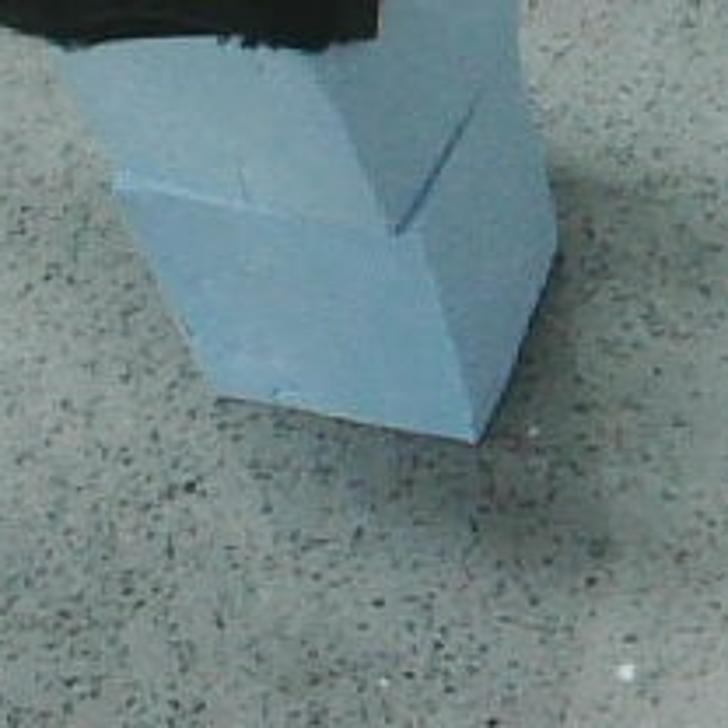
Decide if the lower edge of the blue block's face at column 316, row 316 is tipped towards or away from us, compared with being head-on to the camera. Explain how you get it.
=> Normal (right, down, forward): x=-0.36, y=0.73, z=-0.58
Result: away
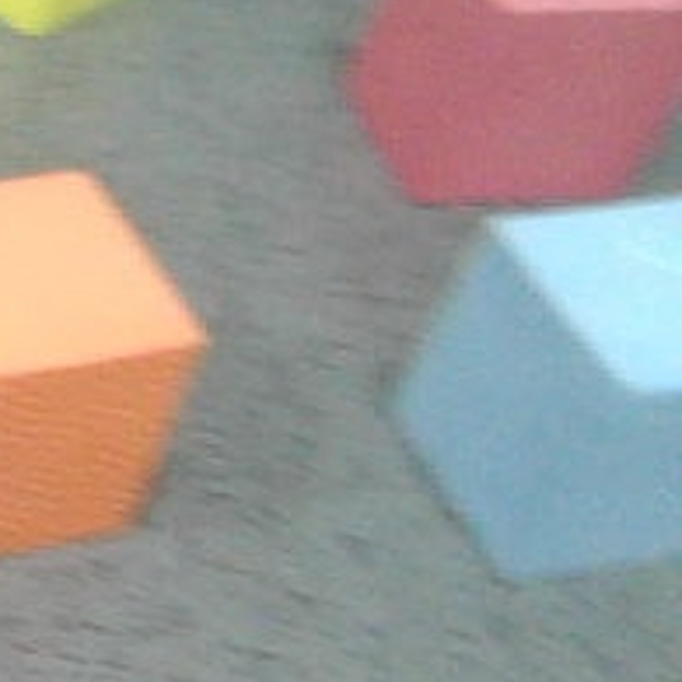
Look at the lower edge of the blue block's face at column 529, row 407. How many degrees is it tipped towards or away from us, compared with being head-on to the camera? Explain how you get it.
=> Normal (right, down, forward): x=-0.84, y=0.06, z=-0.54
Result: away by 7 deg
